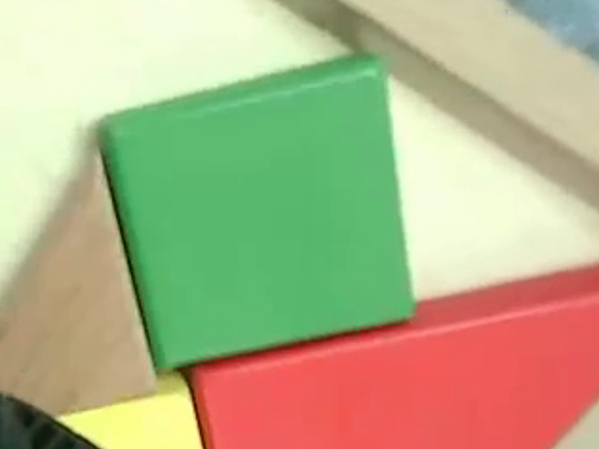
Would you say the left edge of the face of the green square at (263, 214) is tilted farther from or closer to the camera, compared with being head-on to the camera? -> closer to the camera
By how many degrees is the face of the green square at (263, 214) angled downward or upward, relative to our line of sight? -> 16° downward
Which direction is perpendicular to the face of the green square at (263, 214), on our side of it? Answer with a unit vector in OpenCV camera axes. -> x=0.26, y=0.27, z=-0.93
